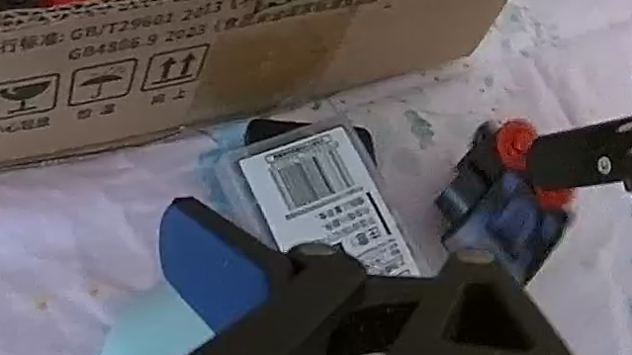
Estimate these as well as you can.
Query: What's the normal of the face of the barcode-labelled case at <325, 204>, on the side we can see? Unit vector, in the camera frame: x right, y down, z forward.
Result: (0.37, -0.48, -0.80)
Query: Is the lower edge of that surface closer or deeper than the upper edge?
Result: Closer
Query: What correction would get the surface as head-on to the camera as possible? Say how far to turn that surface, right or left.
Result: Turn it 25° left
